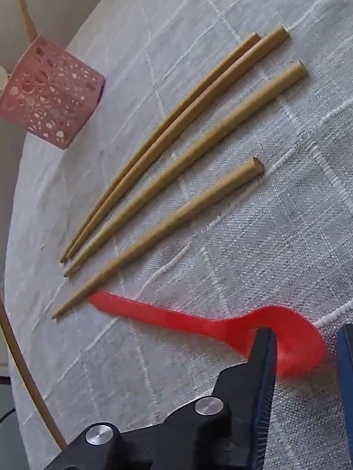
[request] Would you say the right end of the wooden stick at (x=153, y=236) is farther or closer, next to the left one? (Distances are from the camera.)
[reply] Closer
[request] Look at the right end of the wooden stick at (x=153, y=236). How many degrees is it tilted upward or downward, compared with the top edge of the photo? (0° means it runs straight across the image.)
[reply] 37° up
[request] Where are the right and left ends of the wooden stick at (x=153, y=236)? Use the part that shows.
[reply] (x=260, y=161) and (x=53, y=318)
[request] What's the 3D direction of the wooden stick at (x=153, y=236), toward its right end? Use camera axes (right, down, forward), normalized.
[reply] [0.63, -0.43, -0.65]
